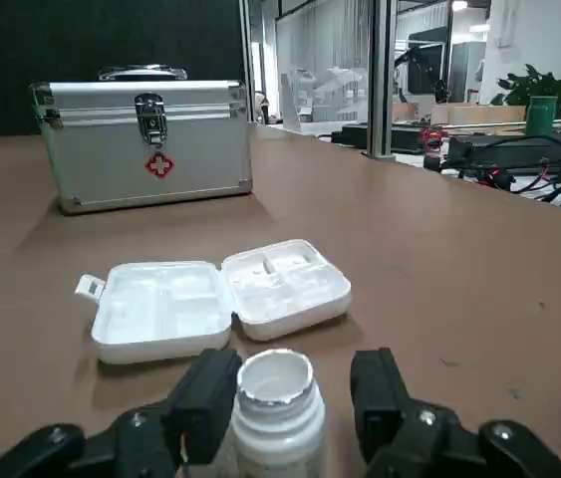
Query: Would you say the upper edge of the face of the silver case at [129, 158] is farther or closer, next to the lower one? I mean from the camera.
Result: Closer
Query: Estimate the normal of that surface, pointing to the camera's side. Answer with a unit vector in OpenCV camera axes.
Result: x=0.30, y=0.34, z=-0.89
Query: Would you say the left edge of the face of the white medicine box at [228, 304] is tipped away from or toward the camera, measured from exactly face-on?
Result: Away from the camera
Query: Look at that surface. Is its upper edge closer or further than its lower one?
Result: Further
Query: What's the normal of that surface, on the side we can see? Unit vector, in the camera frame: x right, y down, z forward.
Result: x=-0.09, y=-0.94, z=-0.34
